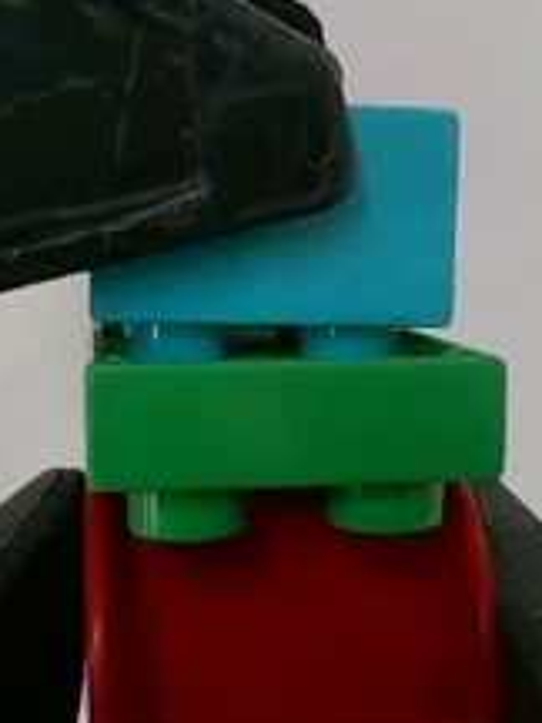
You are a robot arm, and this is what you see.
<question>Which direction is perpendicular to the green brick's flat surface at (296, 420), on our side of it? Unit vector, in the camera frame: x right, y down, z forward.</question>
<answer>[0.13, 0.03, -0.99]</answer>
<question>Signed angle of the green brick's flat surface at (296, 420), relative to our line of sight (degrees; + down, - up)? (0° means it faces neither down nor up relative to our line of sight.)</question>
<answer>4</answer>
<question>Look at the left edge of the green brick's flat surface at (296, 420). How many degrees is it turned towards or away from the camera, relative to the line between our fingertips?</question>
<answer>Towards the camera by 10°.</answer>
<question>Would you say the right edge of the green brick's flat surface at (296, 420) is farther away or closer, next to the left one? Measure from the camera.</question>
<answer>Farther away.</answer>
